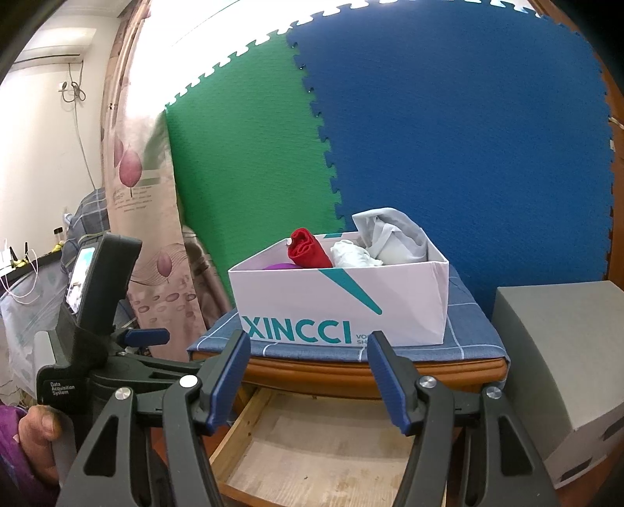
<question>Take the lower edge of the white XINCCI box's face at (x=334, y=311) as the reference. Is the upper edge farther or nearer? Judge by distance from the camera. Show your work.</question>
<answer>Normal (right, down, forward): (-0.29, 0.30, -0.91)
Result: Nearer.</answer>
